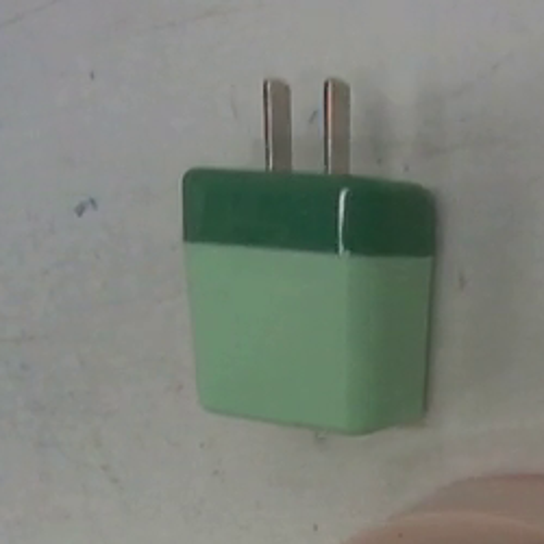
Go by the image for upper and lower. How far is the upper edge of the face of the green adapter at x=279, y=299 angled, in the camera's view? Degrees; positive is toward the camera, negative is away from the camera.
5

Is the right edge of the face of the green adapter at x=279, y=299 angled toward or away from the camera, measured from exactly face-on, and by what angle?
38 degrees toward

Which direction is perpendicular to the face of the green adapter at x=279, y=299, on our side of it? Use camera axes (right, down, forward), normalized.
x=-0.62, y=0.04, z=-0.78

